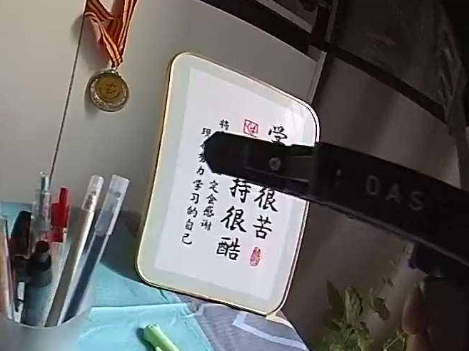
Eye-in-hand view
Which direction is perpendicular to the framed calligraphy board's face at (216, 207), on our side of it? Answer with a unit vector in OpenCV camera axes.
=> [0.49, -0.01, -0.87]
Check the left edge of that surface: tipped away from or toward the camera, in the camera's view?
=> Toward
